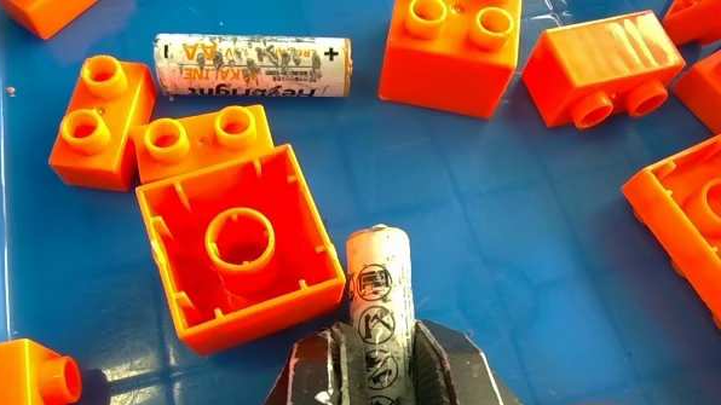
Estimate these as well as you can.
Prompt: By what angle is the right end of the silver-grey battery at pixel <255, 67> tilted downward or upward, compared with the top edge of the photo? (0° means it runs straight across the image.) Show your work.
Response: Ends: right <351, 69>; left <154, 65>
Result: 1 degree downward.

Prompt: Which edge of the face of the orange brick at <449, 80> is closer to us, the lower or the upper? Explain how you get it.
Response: Normal (right, down, forward): [-0.19, 0.82, -0.55]
Result: The upper edge.

